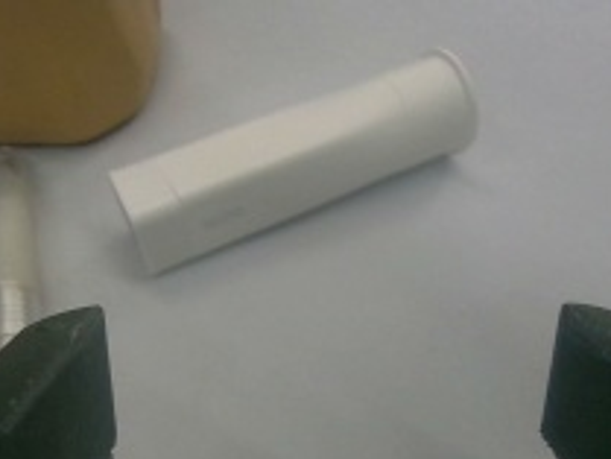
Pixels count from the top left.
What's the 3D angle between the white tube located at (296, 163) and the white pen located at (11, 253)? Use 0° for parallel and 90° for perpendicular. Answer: 79 degrees
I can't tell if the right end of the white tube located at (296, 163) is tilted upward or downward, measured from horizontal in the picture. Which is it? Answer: up
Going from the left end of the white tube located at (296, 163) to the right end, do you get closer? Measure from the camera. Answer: no
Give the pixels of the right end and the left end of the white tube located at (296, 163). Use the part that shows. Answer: (472, 95) and (130, 227)
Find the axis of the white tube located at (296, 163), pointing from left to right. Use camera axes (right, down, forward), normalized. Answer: x=0.89, y=-0.36, z=0.27
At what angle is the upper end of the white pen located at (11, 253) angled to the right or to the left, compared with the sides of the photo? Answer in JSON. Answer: {"direction": "left", "degrees": 2}
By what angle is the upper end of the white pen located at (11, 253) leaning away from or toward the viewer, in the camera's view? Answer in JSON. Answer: {"direction": "away", "degrees": 43}
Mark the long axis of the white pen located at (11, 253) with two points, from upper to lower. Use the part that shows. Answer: (8, 150) and (14, 351)
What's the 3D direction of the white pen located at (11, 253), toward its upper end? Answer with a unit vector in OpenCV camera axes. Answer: x=-0.26, y=-0.72, z=0.65
